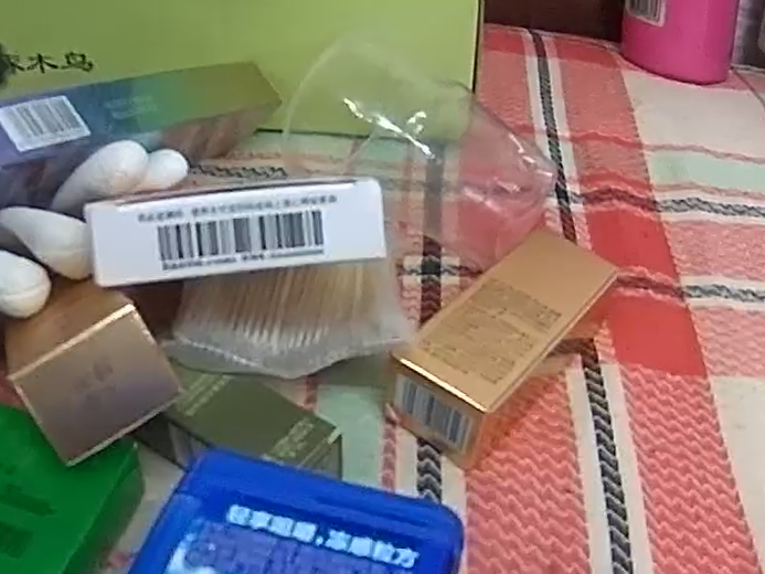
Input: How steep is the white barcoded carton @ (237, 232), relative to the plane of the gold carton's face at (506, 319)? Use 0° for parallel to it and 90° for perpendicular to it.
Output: 1°.
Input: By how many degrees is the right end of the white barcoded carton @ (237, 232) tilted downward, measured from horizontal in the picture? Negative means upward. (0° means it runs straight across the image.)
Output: -6
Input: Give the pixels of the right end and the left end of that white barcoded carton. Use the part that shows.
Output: (385, 219) and (89, 248)
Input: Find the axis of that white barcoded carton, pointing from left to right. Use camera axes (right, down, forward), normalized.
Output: x=0.96, y=-0.09, z=0.25
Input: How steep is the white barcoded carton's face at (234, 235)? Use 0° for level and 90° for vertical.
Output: 56°.
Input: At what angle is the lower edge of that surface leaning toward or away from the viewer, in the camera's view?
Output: Away by 3°.
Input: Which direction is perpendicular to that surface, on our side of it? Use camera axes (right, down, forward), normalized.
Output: x=0.25, y=0.11, z=-0.96
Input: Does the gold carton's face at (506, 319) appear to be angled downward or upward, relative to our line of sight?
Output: Up.
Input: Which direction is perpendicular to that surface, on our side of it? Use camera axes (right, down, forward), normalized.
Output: x=0.11, y=-0.75, z=-0.65
